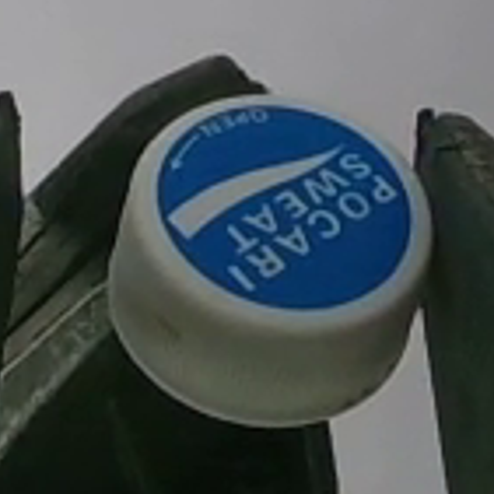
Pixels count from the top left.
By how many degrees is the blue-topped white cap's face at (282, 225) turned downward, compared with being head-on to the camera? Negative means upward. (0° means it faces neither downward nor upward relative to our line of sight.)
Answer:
-36
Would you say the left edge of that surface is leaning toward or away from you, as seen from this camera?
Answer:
Toward.
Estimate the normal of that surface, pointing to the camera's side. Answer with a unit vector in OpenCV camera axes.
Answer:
x=0.15, y=-0.56, z=-0.81
